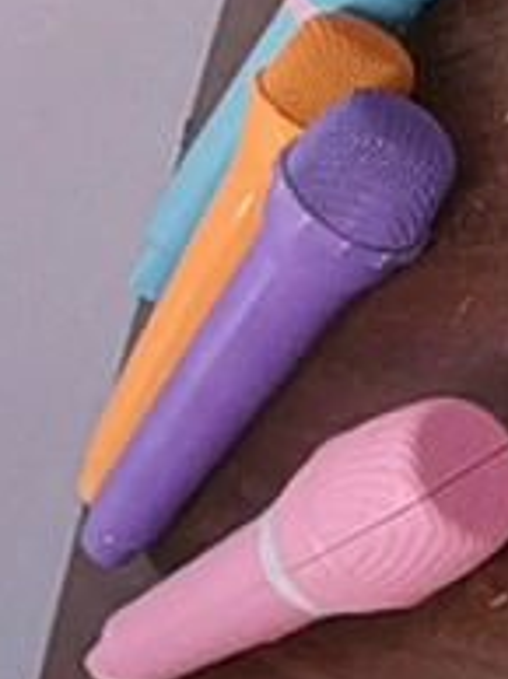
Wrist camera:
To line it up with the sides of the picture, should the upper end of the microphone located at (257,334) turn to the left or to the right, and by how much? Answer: turn it 35° left
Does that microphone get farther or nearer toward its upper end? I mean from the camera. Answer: nearer
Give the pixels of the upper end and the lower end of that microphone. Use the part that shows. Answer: (420,109) and (98,562)
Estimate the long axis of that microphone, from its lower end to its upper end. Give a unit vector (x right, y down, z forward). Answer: [0.42, -0.60, -0.68]
